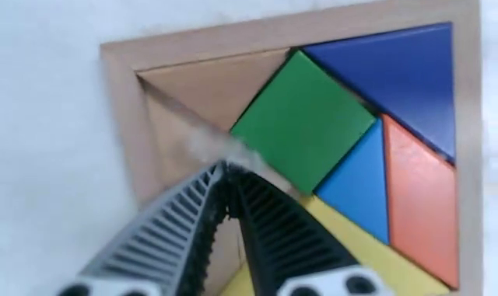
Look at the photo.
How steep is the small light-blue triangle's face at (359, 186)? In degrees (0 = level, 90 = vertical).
3°

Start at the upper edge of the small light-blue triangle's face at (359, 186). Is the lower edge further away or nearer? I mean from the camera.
further away

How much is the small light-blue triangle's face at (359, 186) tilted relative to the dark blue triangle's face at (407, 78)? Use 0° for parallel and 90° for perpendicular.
1°

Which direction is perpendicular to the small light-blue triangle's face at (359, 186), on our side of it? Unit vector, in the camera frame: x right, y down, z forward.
[0.04, 0.37, -0.93]

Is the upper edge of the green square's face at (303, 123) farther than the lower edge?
nope

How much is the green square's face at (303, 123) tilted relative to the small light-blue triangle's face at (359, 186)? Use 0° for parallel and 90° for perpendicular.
2°

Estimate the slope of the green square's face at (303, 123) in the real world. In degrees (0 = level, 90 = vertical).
2°

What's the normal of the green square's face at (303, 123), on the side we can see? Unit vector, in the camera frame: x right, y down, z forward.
[0.02, 0.38, -0.92]

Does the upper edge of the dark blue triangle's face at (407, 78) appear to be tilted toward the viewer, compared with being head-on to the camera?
yep

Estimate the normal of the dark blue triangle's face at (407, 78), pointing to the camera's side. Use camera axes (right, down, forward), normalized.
[0.06, 0.36, -0.93]

